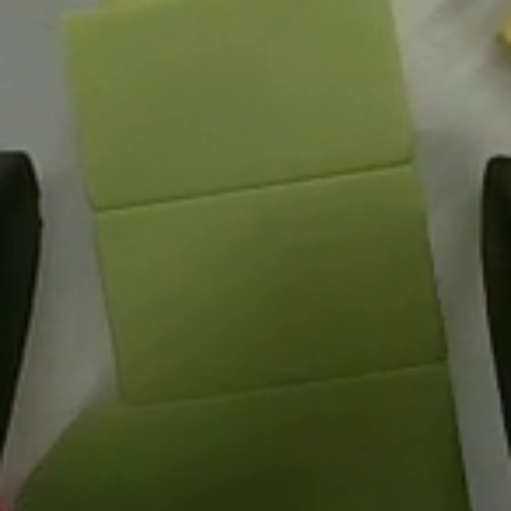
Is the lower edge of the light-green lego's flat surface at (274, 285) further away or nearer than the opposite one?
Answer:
further away
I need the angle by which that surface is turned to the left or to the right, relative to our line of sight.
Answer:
5° left
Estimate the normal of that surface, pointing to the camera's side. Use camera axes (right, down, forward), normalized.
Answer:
[-0.10, 0.17, -0.98]
